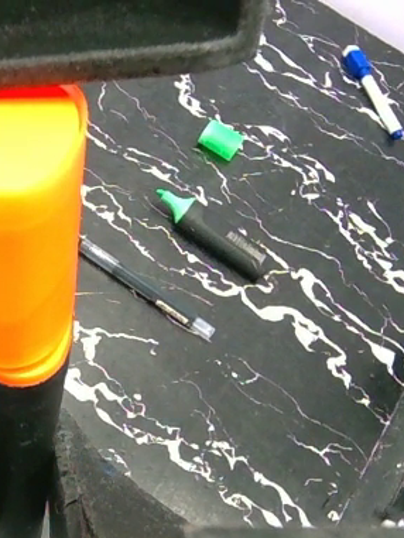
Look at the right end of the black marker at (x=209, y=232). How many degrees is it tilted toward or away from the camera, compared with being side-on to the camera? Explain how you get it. Ends: right (x=264, y=272); left (x=156, y=193)
Axis, left to right (right, down, forward): (0.79, 0.61, 0.02)
Result: 0 deg
